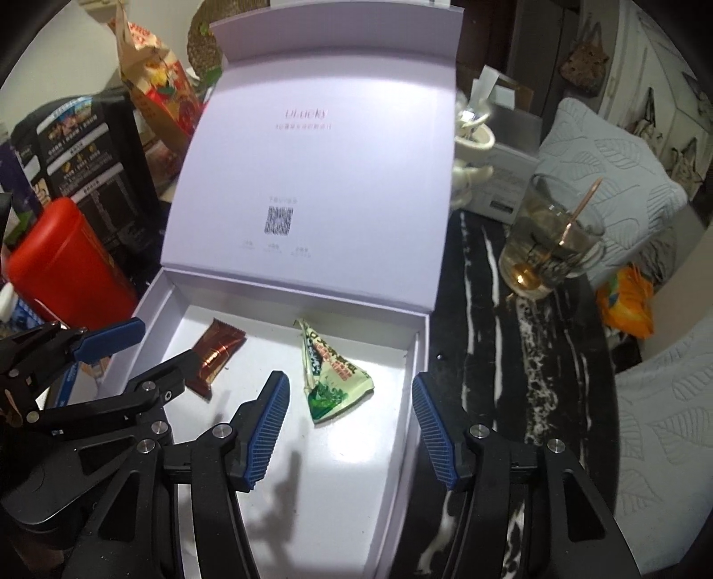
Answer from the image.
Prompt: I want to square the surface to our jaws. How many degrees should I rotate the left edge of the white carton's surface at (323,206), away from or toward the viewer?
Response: Turn it 8 degrees toward the viewer.

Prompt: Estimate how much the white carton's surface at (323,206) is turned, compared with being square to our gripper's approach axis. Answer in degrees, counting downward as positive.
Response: -12

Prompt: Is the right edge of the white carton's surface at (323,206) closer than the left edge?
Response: Yes.

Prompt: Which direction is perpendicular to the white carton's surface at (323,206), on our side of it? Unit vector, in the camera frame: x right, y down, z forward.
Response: x=-0.11, y=0.00, z=-0.99

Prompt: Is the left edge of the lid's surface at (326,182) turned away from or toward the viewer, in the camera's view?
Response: Away.

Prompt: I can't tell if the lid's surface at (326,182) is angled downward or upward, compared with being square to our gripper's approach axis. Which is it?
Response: Up.

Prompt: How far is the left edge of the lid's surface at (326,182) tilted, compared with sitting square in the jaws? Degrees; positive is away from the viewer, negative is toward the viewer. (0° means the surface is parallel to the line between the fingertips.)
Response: 8

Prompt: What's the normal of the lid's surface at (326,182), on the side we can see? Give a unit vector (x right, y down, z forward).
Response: x=-0.11, y=0.00, z=-0.99

